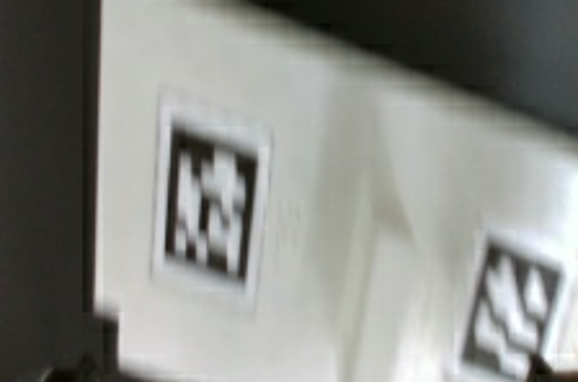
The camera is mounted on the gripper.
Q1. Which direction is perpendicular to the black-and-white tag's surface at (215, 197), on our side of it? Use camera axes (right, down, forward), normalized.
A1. (-0.02, 0.36, -0.93)

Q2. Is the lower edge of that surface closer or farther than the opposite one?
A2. Farther.

